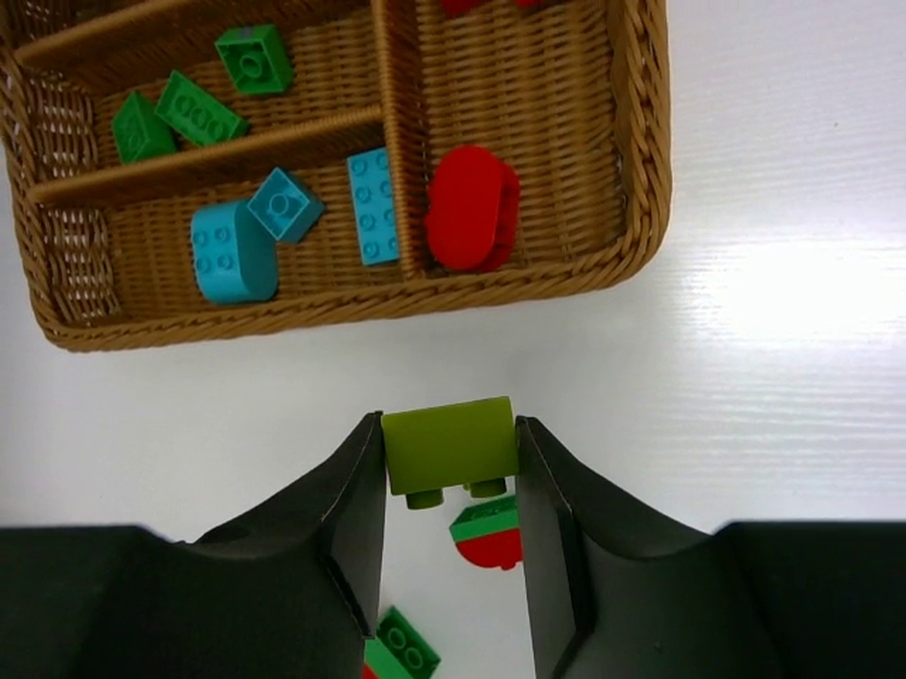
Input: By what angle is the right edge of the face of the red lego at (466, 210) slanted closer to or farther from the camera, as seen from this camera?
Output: 15° closer to the camera
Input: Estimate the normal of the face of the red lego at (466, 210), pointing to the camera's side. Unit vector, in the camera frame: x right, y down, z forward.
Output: (-0.28, 0.07, -0.96)
